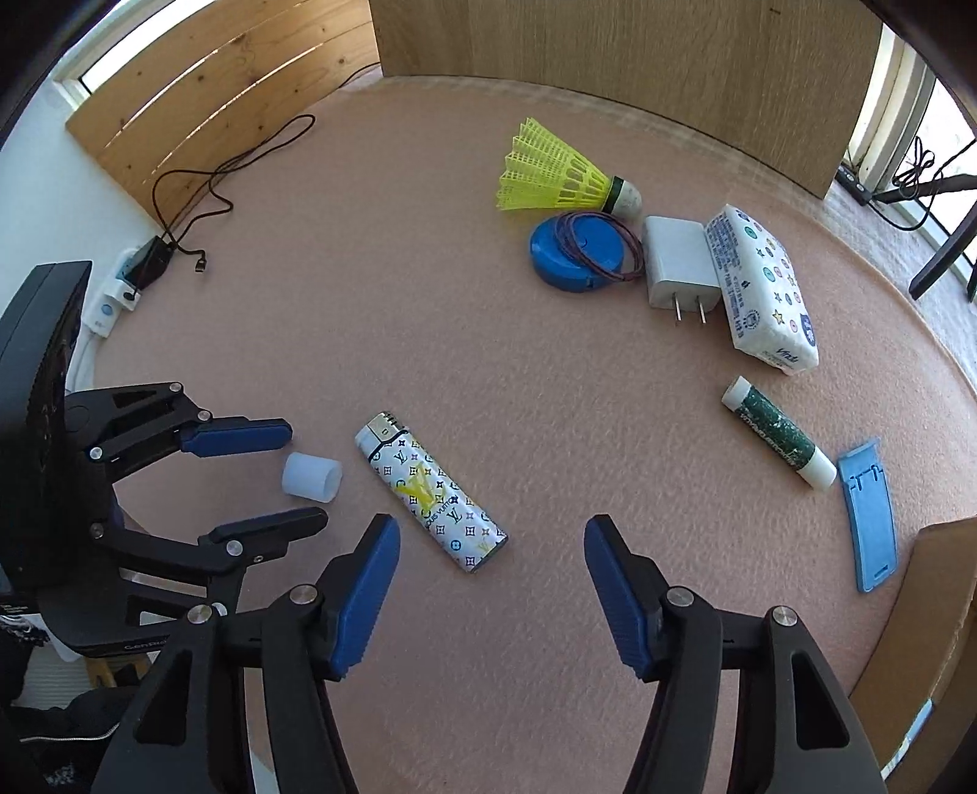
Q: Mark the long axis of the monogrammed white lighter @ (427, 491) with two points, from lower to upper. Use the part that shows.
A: (490, 557) and (366, 423)
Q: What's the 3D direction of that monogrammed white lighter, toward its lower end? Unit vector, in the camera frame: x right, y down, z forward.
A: x=0.70, y=0.61, z=-0.37
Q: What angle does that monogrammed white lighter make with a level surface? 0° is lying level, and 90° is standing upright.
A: 0 deg
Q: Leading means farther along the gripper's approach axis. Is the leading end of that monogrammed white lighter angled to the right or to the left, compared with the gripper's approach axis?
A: left
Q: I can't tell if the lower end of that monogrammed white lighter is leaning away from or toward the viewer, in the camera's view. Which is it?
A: toward
